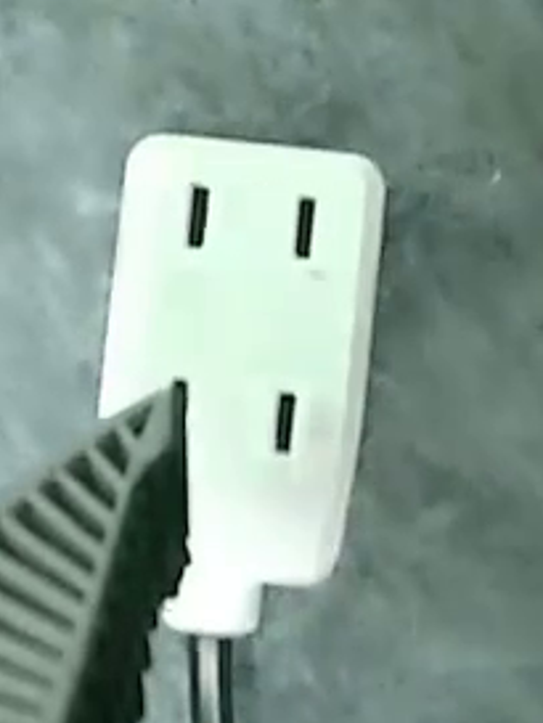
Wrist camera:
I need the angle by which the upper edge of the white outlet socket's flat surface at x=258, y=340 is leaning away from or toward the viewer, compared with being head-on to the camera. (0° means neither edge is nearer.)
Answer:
Toward the viewer by 6°.
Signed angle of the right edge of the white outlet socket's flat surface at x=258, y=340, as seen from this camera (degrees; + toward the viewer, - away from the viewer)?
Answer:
5
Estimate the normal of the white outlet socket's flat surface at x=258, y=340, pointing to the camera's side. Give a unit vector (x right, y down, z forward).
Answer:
[-0.07, 0.12, -0.99]
